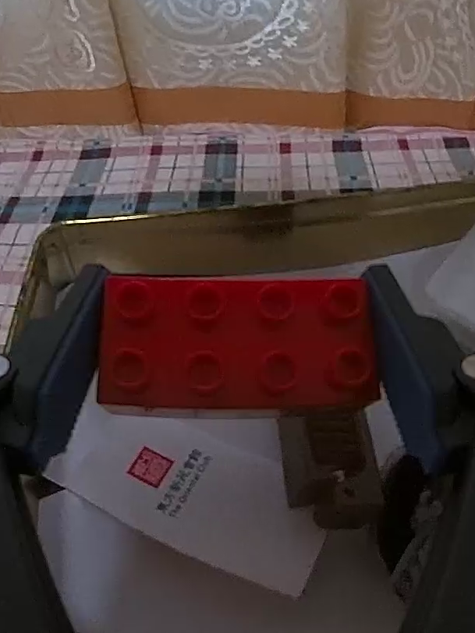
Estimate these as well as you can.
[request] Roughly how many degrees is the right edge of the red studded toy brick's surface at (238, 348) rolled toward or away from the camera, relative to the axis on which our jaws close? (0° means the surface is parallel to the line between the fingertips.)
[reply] 0 deg
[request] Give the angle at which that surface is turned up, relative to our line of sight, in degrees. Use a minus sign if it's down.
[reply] 13
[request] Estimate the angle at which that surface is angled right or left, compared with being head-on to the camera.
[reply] right by 1 deg
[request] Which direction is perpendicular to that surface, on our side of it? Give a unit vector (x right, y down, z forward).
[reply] x=0.01, y=-0.29, z=-0.96
